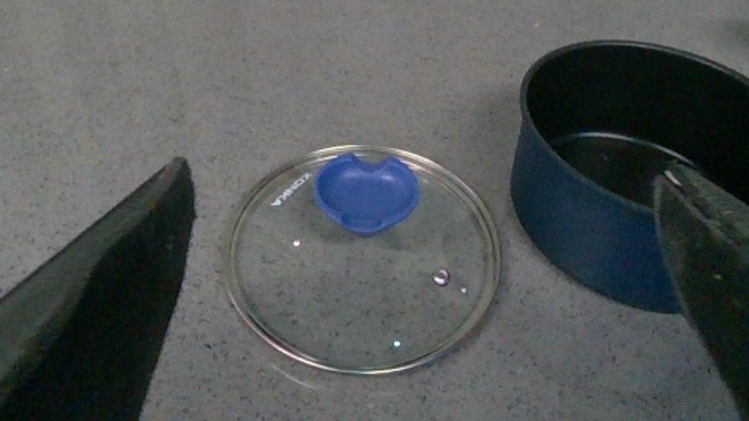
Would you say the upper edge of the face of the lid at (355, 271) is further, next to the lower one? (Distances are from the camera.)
Yes.
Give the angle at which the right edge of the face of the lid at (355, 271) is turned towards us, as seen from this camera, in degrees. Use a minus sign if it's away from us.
-1
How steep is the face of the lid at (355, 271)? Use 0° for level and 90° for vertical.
1 deg.
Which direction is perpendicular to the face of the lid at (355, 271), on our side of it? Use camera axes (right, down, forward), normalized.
[0.04, -0.69, -0.72]
